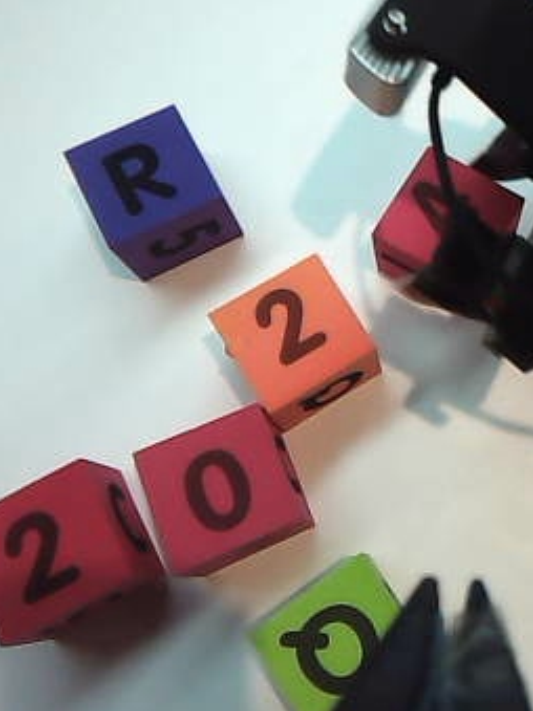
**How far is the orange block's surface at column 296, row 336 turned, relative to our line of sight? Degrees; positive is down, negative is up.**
-13

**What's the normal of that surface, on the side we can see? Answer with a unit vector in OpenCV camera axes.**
(-0.16, -0.20, -0.97)

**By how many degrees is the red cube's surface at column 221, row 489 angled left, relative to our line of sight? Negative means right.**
11

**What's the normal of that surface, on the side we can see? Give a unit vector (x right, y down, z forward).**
(-0.14, -0.21, -0.97)

